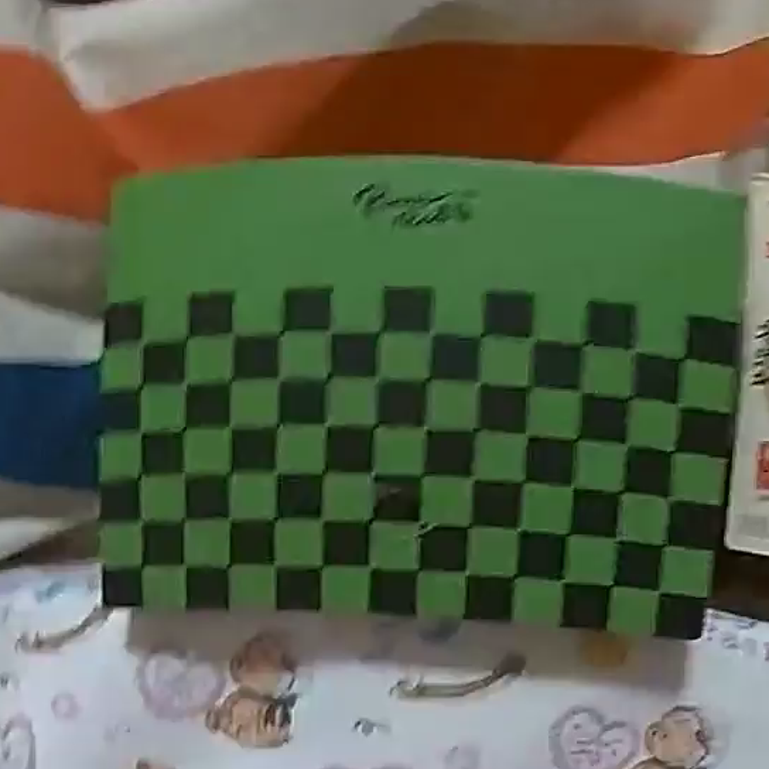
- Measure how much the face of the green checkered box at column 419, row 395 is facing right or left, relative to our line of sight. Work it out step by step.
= Normal (right, down, forward): [-0.11, -0.06, -0.99]
Result: Left by 4 deg.
